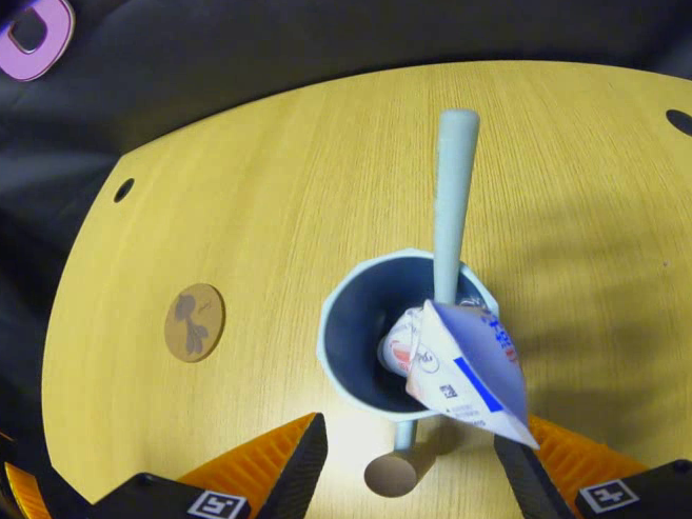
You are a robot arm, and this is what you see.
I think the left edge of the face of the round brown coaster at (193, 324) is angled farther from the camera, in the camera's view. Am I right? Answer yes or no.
Yes.
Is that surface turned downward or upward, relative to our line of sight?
Upward.
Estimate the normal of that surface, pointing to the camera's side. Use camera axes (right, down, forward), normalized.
[-0.35, -0.43, -0.83]
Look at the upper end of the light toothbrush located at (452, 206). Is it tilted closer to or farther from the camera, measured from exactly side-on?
Closer to the camera.
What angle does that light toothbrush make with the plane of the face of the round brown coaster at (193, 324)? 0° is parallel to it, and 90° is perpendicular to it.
58 degrees.
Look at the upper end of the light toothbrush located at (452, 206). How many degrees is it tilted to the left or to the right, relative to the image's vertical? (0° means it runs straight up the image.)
To the right by 5 degrees.
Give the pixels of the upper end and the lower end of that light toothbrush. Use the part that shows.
(458, 109) and (443, 302)
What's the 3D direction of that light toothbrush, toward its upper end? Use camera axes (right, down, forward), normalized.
[-0.10, -0.83, -0.55]
